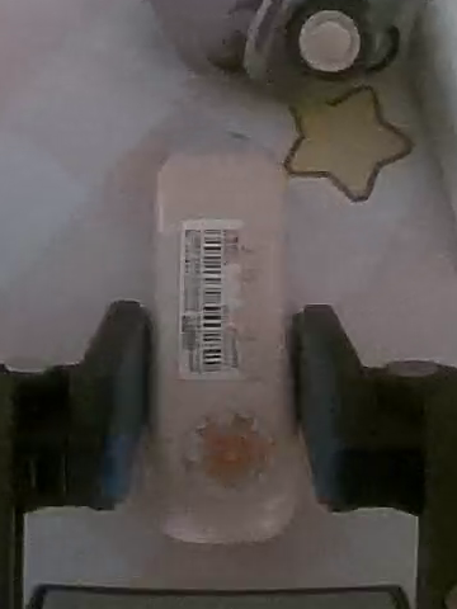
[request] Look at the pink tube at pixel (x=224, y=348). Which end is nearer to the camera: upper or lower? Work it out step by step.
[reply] Ends: lower (x=230, y=546); upper (x=217, y=149)
Axis, upper to lower (right, down, forward): (0.03, 0.94, -0.33)
Result: lower
